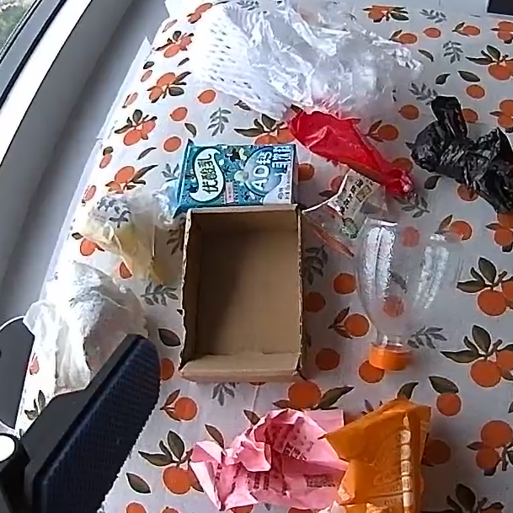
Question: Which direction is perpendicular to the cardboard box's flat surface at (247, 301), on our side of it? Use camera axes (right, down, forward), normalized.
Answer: x=-0.17, y=-0.36, z=-0.92

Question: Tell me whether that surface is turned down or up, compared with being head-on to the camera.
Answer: up

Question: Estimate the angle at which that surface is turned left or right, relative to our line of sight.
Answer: left by 11 degrees

